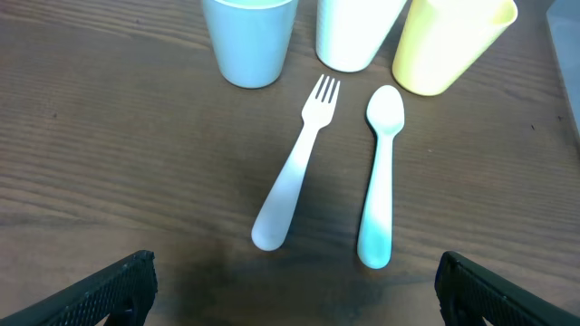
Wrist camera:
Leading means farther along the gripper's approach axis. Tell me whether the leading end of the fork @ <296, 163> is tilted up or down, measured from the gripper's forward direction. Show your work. Ends: upper <332, 78>; lower <261, 249>
Axis, lower to upper (right, down, forward): [0.33, -0.78, 0.54]
Fingers: [0.01, -0.44, 0.90]
Result: Up.
